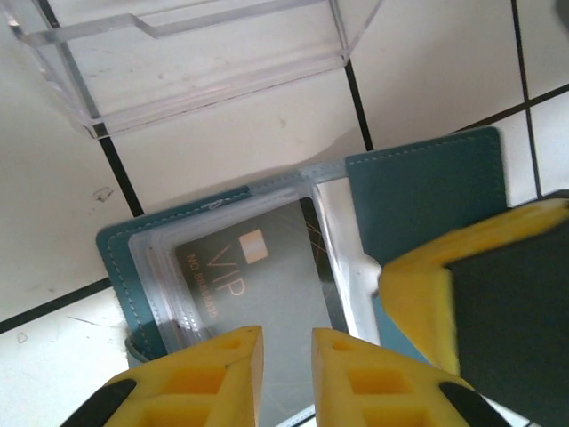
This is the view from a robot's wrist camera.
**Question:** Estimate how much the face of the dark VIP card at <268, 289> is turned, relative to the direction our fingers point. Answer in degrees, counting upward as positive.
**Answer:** 17

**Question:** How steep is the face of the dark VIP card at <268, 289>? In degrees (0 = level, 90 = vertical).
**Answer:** 4 deg.

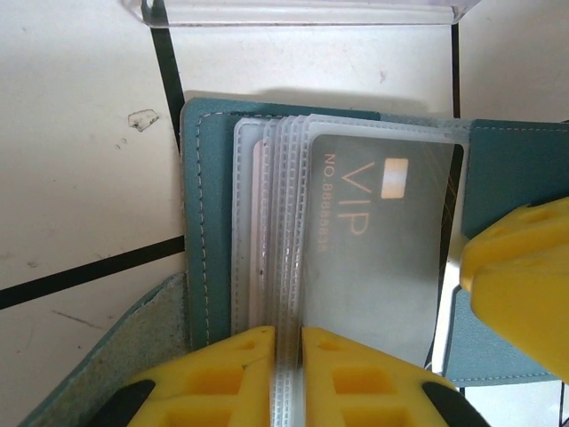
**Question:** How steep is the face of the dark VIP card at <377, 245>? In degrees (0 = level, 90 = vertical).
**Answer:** 5 deg.

